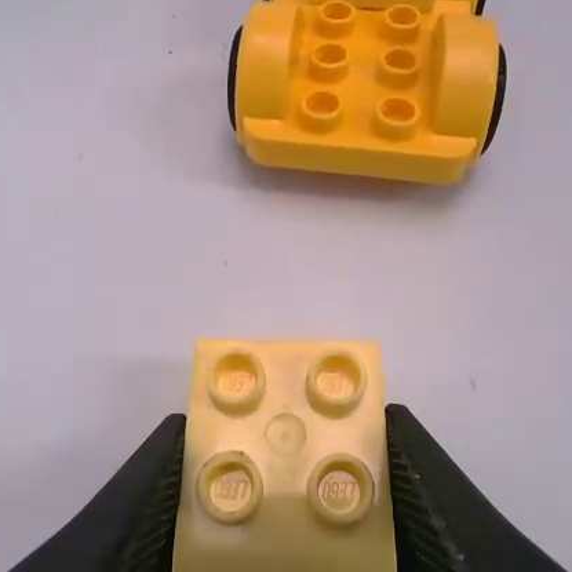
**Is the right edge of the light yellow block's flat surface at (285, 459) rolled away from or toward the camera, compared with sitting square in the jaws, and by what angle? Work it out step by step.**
Normal (right, down, forward): x=0.00, y=-0.42, z=-0.91
Line between the fingertips: x=1.00, y=-0.01, z=0.00
Result: 0°

